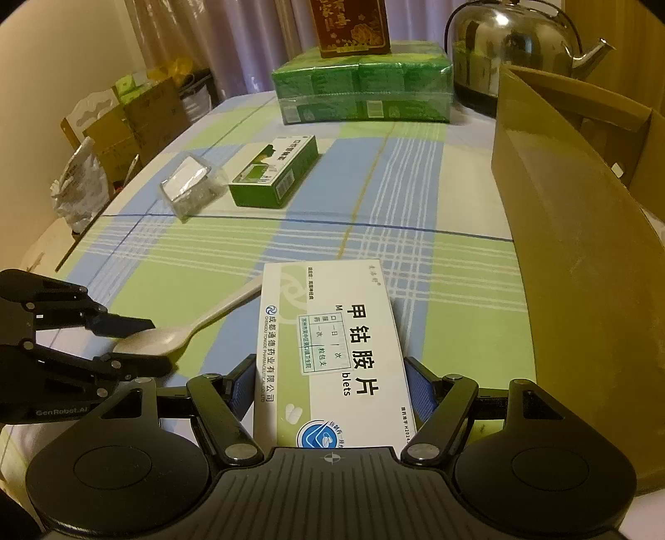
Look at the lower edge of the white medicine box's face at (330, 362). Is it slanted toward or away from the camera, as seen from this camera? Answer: Toward the camera.
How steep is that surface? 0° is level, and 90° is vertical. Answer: 9°.
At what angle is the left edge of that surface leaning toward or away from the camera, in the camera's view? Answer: 0°.
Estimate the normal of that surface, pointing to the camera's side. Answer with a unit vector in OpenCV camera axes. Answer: x=0.01, y=-0.68, z=-0.73
